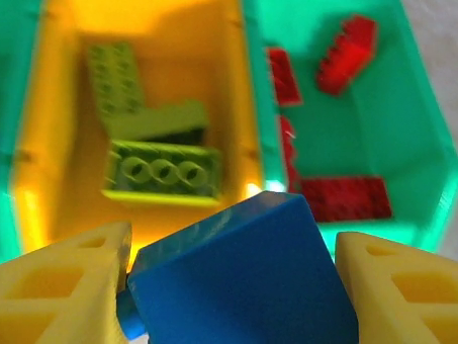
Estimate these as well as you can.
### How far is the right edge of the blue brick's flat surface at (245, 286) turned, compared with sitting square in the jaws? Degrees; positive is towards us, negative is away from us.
-7

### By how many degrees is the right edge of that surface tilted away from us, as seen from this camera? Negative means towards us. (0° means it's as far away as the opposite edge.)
8

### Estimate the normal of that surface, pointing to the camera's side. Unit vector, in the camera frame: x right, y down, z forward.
(0.10, 0.05, -0.99)

